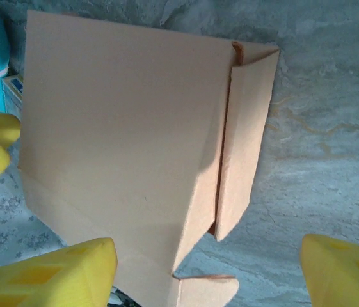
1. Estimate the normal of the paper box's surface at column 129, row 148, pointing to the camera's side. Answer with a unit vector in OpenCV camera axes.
[-0.58, 0.12, -0.81]
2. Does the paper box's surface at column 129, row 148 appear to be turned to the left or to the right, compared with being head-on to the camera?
to the left
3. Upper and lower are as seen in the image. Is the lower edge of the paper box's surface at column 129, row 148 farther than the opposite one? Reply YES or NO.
YES
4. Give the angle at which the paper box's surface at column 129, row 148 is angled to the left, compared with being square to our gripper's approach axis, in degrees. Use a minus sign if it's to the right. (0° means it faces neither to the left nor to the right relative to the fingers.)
31
